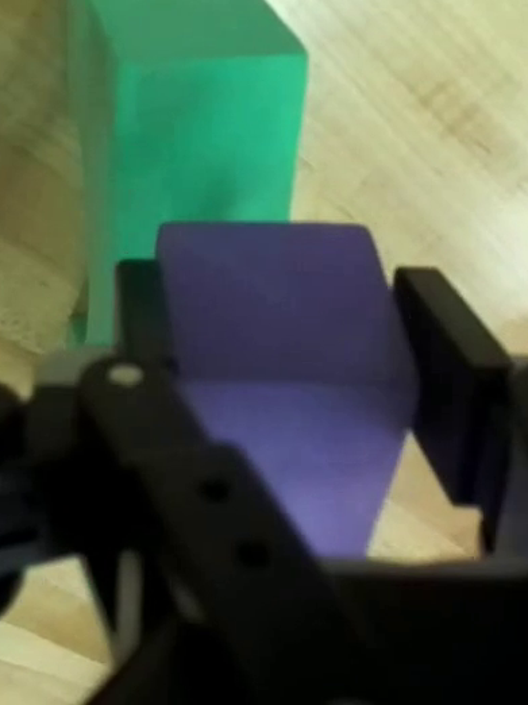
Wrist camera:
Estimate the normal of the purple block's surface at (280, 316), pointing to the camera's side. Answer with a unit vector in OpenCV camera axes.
x=0.13, y=-0.68, z=-0.72
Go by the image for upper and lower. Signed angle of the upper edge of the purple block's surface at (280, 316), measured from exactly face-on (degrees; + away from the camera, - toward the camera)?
46
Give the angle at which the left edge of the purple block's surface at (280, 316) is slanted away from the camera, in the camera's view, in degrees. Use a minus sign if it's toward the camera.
-12
